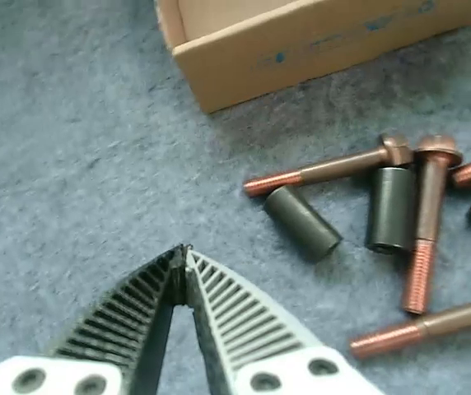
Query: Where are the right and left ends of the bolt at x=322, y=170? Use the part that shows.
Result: x=411, y=149 and x=244, y=189
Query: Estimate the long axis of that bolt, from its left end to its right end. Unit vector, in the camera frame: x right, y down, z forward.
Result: [0.95, -0.23, -0.22]
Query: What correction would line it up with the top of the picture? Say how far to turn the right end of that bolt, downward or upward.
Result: turn it down by 14 degrees
